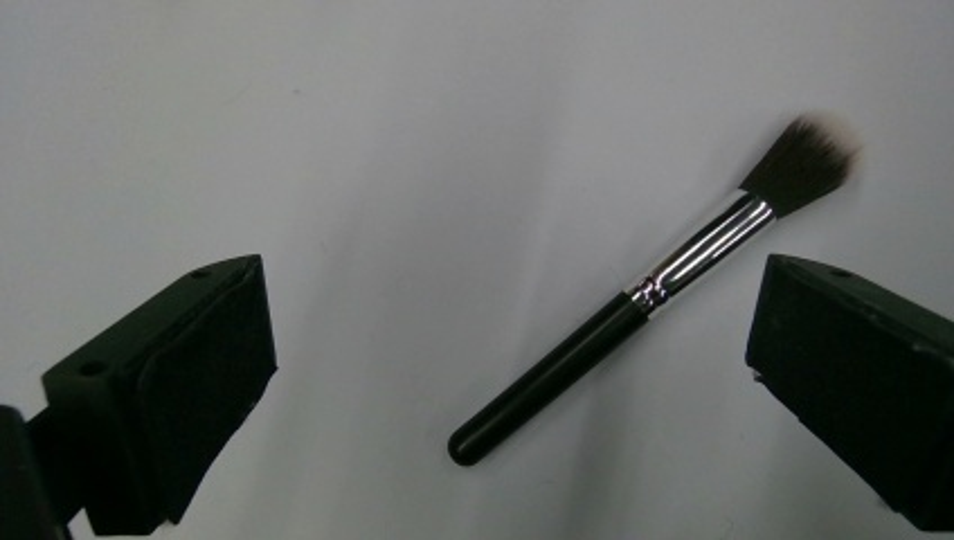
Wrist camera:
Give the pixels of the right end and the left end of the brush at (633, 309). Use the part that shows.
(847, 130) and (452, 458)

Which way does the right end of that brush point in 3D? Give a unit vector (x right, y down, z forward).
x=0.76, y=-0.65, z=-0.07

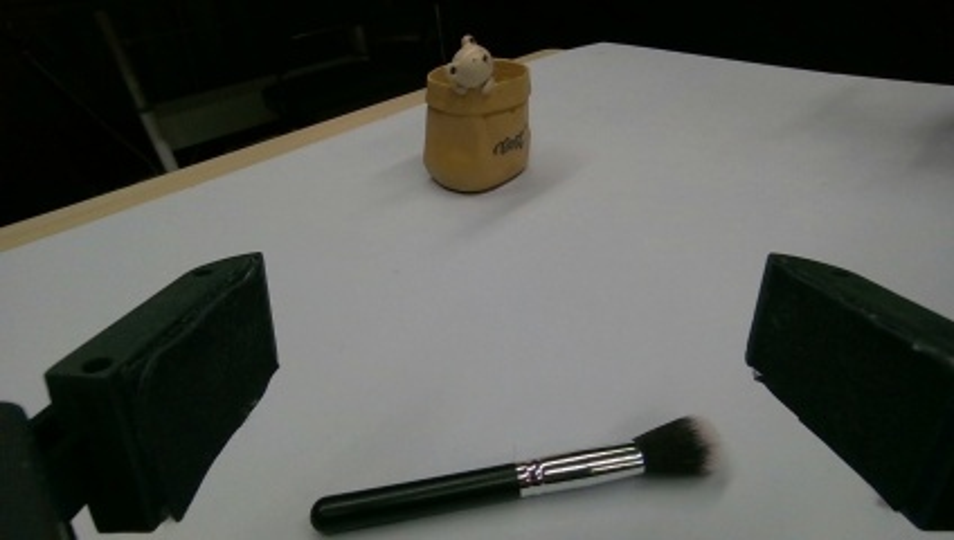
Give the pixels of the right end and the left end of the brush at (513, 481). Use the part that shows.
(715, 444) and (311, 517)

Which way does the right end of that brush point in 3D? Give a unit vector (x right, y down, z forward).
x=0.99, y=-0.14, z=0.10

